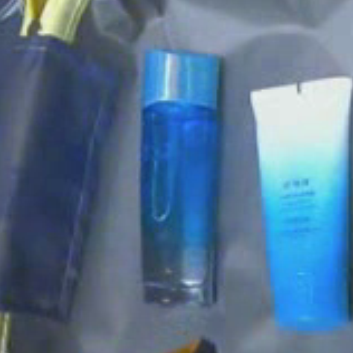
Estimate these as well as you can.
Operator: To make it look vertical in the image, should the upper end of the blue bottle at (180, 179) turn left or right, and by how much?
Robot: turn it right by 1°
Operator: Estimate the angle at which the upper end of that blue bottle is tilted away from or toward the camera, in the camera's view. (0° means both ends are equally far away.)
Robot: away by 18°
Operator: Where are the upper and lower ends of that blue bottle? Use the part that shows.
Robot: (180, 50) and (185, 307)
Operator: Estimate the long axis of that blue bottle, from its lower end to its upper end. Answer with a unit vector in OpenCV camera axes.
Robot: x=0.00, y=-0.96, z=0.29
